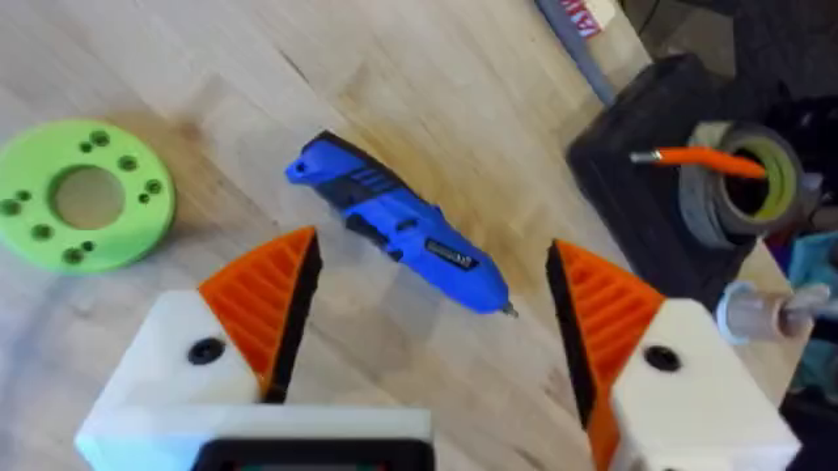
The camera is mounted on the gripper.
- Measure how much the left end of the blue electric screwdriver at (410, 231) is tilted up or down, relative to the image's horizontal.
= up by 40°
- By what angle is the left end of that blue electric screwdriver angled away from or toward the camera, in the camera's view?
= toward the camera by 20°
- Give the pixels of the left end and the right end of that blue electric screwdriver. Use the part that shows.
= (306, 144) and (514, 317)
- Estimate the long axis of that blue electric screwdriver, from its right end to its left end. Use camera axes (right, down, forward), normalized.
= (-0.73, -0.60, -0.33)
